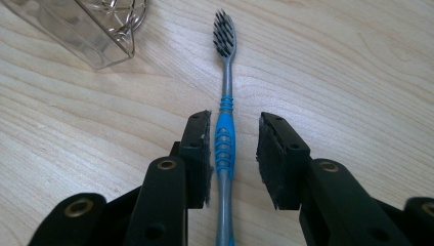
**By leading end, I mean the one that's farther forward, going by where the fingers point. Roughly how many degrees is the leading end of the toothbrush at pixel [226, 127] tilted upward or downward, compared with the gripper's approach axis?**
59 degrees up

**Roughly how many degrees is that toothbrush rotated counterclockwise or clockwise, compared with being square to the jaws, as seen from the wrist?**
2 degrees CW

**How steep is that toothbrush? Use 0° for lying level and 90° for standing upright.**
3 degrees

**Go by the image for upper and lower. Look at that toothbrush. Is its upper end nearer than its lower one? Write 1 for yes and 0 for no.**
0

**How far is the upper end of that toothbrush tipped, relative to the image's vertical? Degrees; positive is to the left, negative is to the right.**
-1

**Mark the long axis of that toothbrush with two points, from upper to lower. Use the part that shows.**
[228, 10] and [223, 245]

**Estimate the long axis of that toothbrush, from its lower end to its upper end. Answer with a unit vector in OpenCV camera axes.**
[0.03, -0.97, 0.24]

